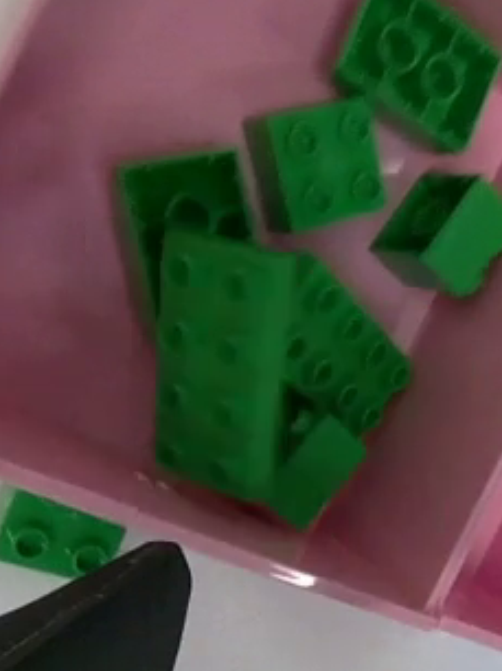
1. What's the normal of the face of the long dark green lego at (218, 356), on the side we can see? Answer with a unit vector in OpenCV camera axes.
(-0.45, 0.16, -0.88)
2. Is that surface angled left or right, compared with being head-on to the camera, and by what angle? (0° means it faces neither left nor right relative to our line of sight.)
Left by 29 deg
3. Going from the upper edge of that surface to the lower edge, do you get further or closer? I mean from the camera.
Further
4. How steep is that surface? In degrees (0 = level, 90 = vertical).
48 deg
